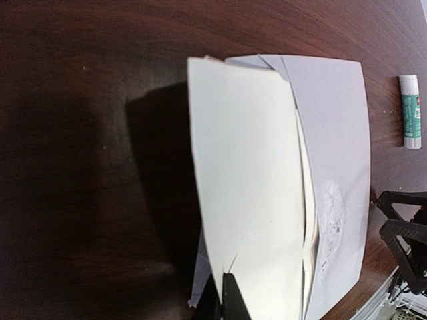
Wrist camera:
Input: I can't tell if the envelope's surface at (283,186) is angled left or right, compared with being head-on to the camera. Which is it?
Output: Right
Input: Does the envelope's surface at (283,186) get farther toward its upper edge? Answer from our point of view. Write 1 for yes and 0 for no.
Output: 0
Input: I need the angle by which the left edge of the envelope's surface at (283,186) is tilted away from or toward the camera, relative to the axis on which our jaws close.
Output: Toward by 30°
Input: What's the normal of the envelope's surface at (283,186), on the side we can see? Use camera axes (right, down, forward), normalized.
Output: [0.47, 0.10, -0.88]
